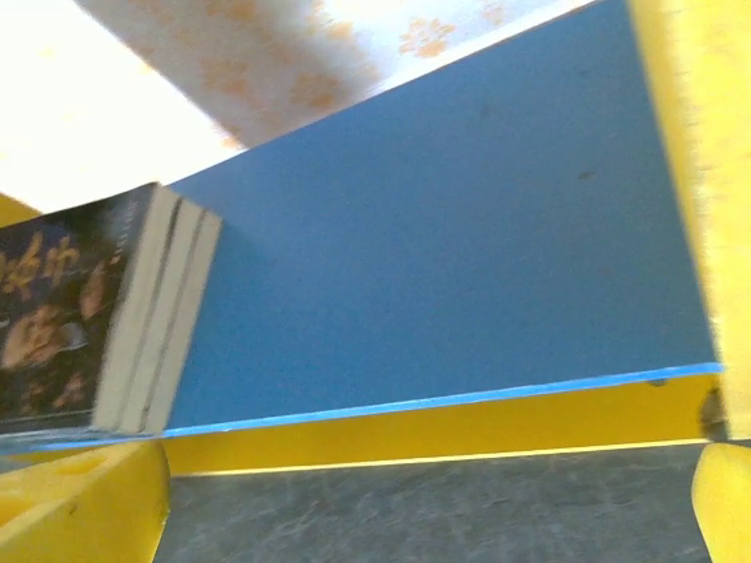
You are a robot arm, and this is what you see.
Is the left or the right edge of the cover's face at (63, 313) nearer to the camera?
the right edge

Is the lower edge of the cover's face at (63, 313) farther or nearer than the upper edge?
nearer

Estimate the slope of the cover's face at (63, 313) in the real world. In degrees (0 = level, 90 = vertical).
6 deg

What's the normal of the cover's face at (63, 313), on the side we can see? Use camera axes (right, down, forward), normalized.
[-0.55, -0.33, -0.77]

